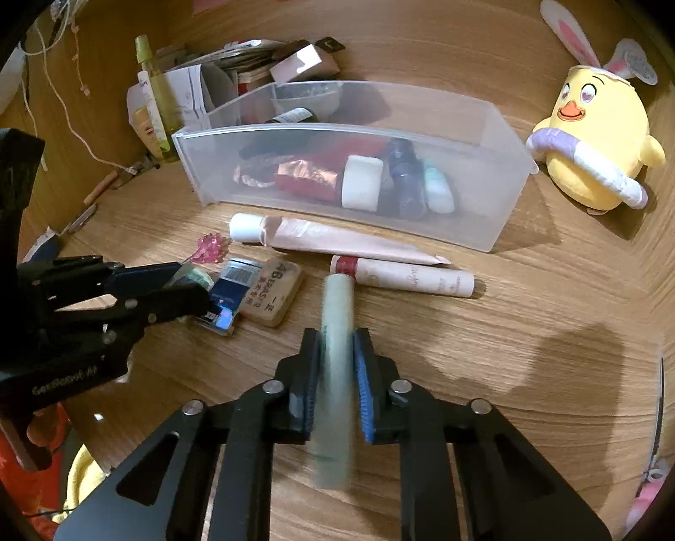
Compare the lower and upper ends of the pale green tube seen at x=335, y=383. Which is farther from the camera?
upper
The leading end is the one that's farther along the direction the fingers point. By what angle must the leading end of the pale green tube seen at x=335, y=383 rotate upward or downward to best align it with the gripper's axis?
turn it down by 39°
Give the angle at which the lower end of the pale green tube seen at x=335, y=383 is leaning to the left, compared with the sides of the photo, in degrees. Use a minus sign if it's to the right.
2
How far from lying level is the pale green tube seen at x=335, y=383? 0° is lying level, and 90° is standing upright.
2°
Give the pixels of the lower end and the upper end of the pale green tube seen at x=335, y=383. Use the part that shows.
x=330, y=490 and x=338, y=273
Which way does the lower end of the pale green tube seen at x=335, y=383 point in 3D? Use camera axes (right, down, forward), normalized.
[-0.03, 0.80, -0.59]
